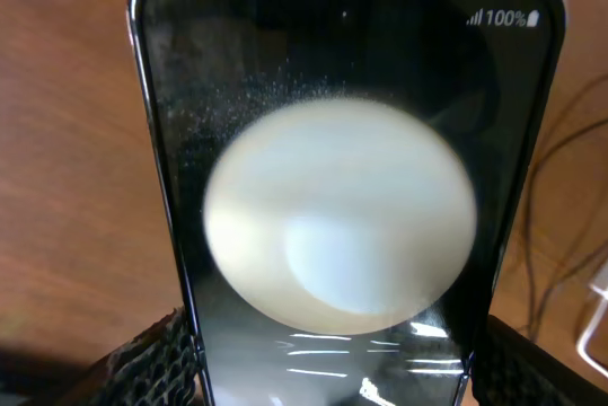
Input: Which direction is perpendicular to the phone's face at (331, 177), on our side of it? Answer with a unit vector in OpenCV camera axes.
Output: [-0.11, 0.32, -0.94]
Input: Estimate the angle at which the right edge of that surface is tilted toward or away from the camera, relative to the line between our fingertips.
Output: toward by 1°
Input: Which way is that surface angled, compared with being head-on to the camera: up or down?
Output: down
